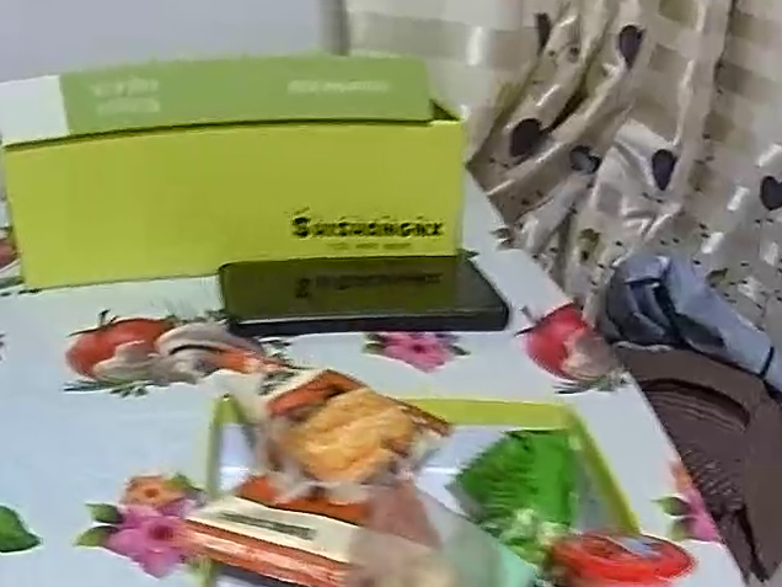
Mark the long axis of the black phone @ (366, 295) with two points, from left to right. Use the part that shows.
(221, 298) and (510, 298)

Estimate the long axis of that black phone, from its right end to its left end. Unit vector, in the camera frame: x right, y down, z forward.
(-0.97, 0.03, -0.24)

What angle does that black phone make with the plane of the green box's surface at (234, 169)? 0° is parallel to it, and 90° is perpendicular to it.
2°

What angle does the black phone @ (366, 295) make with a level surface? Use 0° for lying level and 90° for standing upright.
0°

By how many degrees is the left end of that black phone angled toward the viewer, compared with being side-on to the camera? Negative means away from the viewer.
12

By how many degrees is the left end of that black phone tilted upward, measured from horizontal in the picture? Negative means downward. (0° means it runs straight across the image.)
0

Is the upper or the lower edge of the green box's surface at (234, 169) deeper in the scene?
lower

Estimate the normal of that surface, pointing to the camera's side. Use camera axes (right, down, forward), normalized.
(0.26, 0.48, -0.84)

